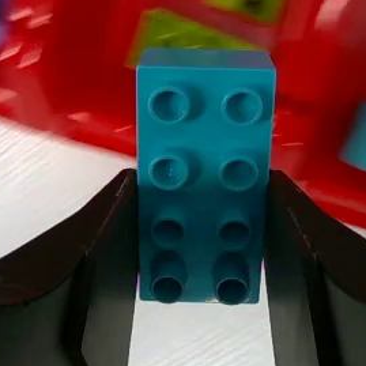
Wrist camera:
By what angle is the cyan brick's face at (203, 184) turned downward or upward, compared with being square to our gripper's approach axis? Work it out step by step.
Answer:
Normal (right, down, forward): [-0.01, 0.40, -0.91]
Fingers: [0.03, -0.84, 0.54]
Result: Up by 33°
